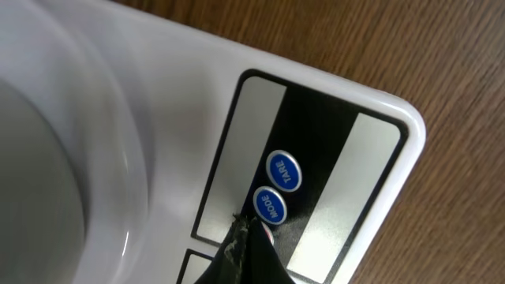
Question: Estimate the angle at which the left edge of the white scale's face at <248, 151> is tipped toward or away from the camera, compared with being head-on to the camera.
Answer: Away from the camera by 11°.

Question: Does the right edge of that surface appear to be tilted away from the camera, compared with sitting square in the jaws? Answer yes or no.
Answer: No.

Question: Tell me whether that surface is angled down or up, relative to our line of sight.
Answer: Down.

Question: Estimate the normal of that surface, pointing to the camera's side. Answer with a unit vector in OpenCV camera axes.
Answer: [-0.18, 0.22, -0.96]

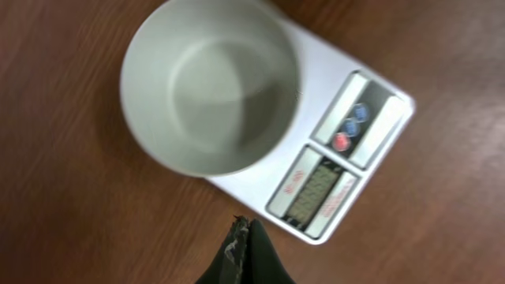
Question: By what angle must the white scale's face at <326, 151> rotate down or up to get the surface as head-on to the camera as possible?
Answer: Turn it up by 6°.

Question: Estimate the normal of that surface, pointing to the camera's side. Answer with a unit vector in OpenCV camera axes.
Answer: [-0.03, 0.07, -1.00]

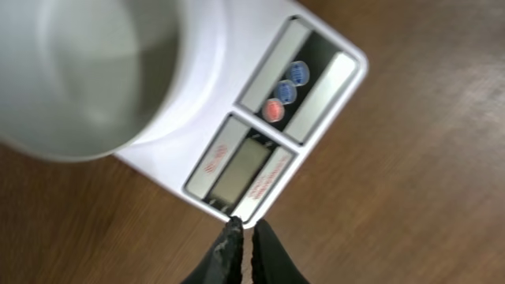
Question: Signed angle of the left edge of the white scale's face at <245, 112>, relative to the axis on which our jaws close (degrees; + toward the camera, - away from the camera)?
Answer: 1

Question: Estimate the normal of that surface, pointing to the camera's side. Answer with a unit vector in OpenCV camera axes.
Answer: [0.01, 0.24, -0.97]

